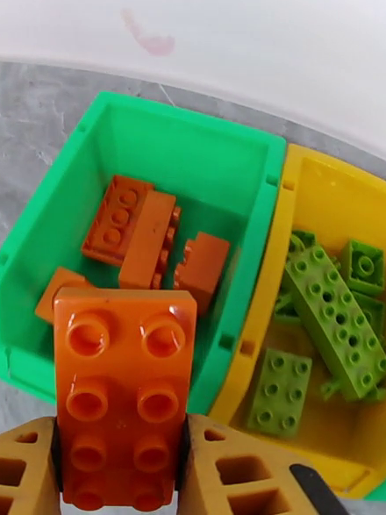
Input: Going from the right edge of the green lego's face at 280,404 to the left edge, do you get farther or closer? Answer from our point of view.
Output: Closer.
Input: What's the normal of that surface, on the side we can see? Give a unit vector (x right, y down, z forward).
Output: (0.11, -0.40, -0.91)
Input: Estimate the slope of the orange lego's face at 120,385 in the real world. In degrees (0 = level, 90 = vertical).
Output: 27 degrees.
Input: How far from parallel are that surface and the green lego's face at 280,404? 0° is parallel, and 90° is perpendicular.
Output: 26 degrees.
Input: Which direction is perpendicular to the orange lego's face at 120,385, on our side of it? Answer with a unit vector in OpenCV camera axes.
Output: (0.21, 0.04, -0.98)
